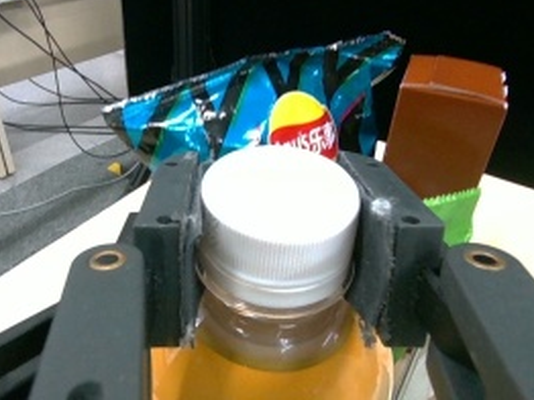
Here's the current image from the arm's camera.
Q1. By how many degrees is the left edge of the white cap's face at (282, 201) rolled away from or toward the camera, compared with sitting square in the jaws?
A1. 2 deg toward.

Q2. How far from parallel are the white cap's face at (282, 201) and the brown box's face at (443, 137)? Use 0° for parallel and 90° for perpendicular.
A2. 89 deg.

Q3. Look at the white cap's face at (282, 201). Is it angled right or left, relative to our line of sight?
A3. Right.

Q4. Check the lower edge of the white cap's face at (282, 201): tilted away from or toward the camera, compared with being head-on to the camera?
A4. Toward.

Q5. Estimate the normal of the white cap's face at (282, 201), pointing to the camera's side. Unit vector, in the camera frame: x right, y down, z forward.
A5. x=0.08, y=-0.79, z=-0.61

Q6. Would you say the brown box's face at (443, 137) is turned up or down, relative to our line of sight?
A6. Down.

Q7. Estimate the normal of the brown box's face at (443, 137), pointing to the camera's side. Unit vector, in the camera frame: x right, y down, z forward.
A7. x=-0.40, y=0.56, z=-0.73

